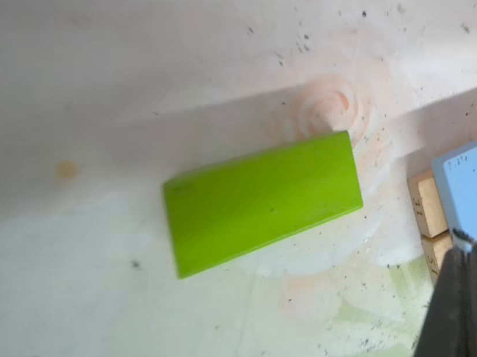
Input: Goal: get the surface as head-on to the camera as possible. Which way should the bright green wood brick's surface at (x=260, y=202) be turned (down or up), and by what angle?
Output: Turn it up by 8 deg.
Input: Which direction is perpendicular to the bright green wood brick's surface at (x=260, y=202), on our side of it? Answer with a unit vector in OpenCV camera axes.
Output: x=-0.01, y=0.09, z=-1.00
